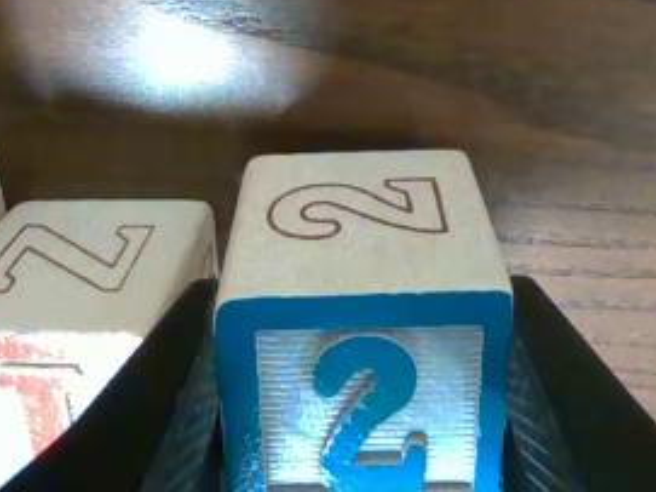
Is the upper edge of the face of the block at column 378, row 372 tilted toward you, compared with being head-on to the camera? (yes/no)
yes
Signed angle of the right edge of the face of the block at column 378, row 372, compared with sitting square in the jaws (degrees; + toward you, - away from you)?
-1
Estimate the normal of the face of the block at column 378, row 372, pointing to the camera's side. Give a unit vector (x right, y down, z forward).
x=-0.01, y=0.50, z=-0.87
